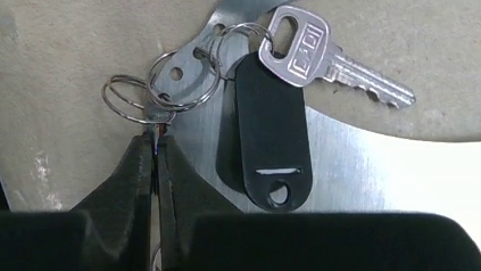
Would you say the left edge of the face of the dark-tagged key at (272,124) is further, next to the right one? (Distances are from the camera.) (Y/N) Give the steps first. Normal (right, down, forward): x=0.20, y=-0.05, z=-0.98
Result: N
